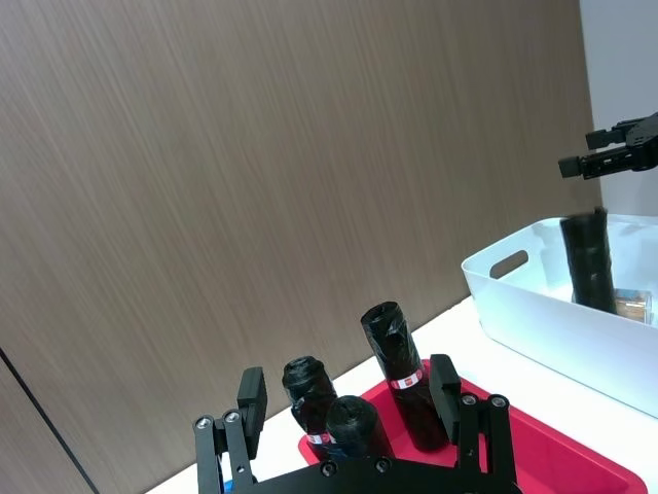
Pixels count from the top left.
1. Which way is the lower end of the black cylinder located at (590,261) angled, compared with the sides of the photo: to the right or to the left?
right
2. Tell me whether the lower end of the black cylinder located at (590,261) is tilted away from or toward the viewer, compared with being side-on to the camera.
away
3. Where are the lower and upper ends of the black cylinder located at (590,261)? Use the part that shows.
(599,314) and (581,211)
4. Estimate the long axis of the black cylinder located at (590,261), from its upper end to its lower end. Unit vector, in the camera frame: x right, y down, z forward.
[0.33, 0.91, 0.27]
